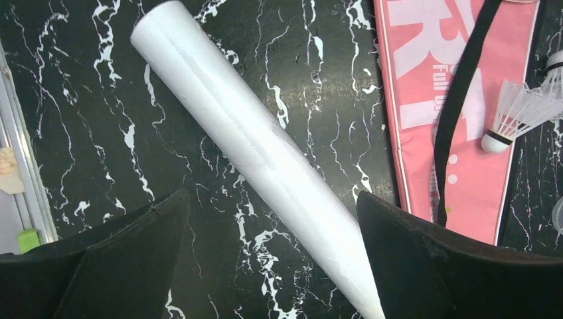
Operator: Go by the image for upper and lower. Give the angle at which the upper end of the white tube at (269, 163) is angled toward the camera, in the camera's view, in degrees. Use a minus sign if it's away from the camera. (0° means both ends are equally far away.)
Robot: 9
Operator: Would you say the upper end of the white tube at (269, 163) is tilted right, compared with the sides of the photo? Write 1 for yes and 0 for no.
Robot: 0
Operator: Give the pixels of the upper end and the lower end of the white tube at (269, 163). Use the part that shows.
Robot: (148, 12) and (389, 313)
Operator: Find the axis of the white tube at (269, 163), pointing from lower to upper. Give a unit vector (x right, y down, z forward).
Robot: [-0.62, -0.78, -0.13]
